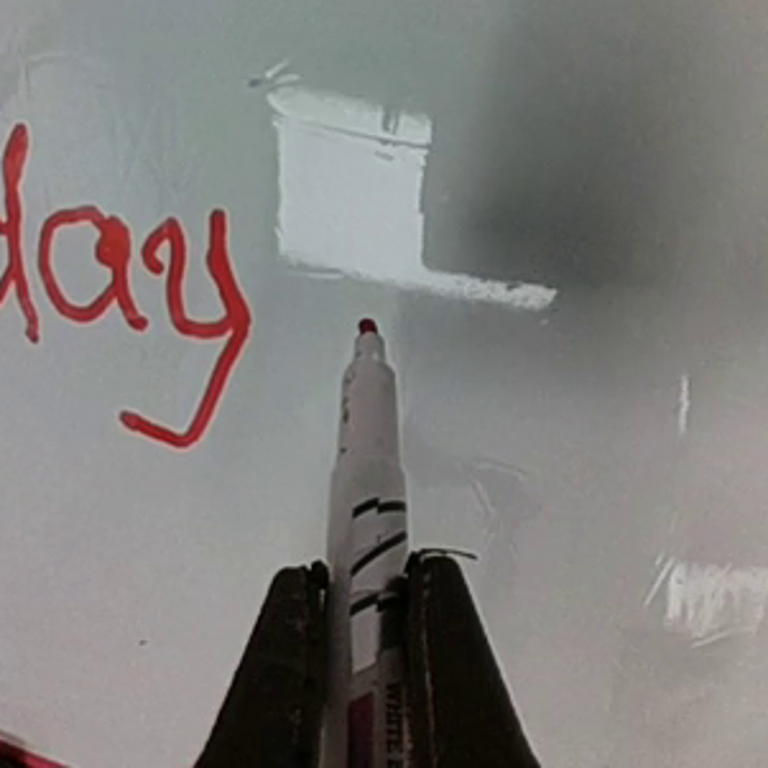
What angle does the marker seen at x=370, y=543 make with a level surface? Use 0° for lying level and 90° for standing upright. 41 degrees
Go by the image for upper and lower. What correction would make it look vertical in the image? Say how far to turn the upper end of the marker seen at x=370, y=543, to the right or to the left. turn it to the right by 1 degree
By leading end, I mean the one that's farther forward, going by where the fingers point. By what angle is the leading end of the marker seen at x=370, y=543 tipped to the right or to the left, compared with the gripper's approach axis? 0 degrees
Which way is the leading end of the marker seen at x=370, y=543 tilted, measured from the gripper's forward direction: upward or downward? downward
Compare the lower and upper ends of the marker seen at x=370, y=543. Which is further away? the upper end
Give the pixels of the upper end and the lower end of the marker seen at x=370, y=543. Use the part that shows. x=367, y=320 and x=372, y=767
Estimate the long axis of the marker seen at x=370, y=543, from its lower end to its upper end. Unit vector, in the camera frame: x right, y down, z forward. [-0.02, -0.50, 0.86]
